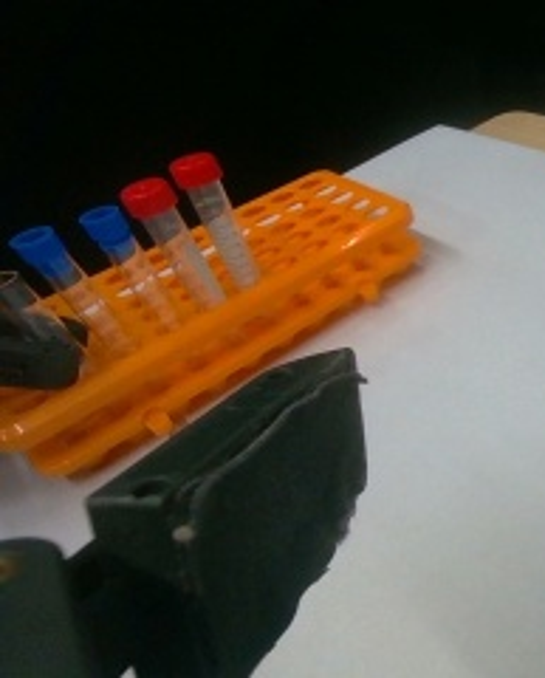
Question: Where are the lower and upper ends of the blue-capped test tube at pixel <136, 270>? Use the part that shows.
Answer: <173, 326> and <95, 209>

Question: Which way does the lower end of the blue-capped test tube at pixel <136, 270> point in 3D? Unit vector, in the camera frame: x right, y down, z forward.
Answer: (0.29, 0.65, 0.70)

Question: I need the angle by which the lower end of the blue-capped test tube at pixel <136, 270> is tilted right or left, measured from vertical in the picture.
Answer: 34 deg right

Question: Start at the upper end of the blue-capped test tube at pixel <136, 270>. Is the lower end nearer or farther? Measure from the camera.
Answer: farther

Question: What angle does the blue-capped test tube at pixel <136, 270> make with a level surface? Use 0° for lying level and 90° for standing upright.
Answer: 75 deg

